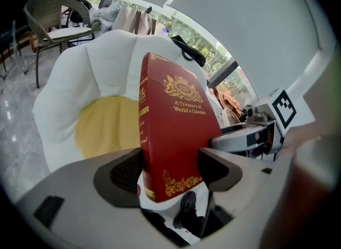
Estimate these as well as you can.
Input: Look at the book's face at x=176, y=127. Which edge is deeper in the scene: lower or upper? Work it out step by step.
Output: Normal (right, down, forward): x=0.50, y=-0.31, z=-0.81
Result: upper
